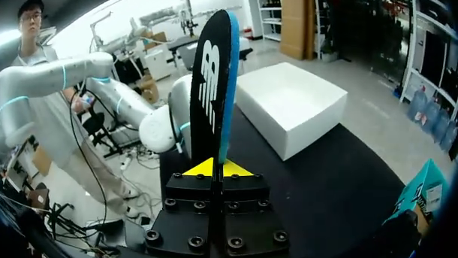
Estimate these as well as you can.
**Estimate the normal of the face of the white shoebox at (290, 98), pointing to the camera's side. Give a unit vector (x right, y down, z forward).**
(-0.17, -0.72, -0.68)

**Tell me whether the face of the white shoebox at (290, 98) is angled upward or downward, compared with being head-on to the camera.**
upward

